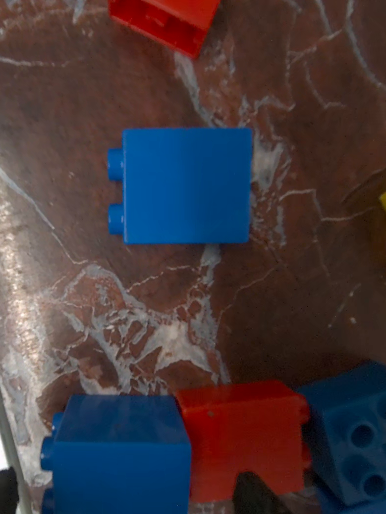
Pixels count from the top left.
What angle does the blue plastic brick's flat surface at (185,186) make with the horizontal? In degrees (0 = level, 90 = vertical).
1 degree
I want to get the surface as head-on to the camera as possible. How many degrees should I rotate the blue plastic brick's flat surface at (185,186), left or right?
turn it left by 11 degrees
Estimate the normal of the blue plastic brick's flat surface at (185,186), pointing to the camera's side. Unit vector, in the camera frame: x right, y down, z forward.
(0.21, 0.01, -0.98)
